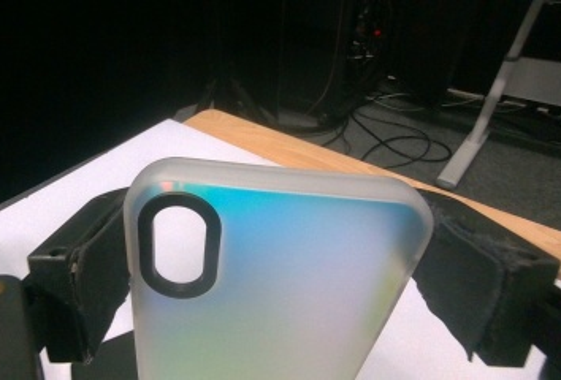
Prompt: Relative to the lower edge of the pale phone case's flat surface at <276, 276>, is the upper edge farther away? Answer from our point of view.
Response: No.

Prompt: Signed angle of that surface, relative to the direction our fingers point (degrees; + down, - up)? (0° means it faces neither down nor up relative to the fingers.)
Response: 8

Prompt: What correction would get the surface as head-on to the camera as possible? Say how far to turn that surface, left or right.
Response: Turn it left by 7 degrees.

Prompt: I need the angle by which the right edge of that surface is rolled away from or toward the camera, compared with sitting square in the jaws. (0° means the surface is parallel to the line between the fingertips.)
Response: Toward by 1 degree.

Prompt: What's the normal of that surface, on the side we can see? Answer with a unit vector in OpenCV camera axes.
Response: x=0.11, y=0.45, z=-0.89

